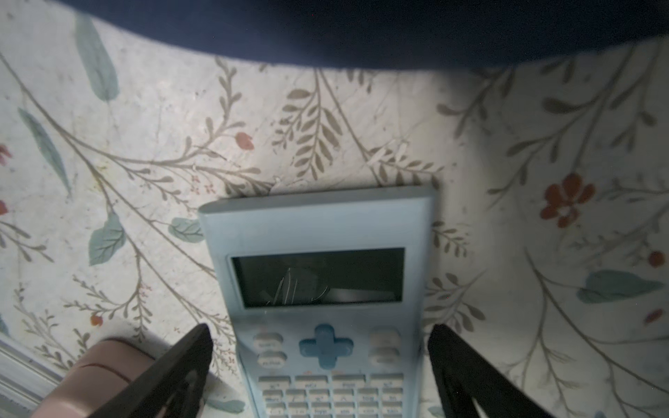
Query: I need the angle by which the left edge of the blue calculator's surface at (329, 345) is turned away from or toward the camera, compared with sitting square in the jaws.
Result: 2° away.
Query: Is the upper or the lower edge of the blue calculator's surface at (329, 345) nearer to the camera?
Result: Upper.
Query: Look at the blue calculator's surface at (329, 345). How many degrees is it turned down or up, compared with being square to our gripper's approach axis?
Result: 5° up.
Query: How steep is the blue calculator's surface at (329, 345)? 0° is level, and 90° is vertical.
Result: 1°.
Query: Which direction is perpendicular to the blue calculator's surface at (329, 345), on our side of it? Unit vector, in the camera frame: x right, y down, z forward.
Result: x=0.01, y=0.40, z=-0.92
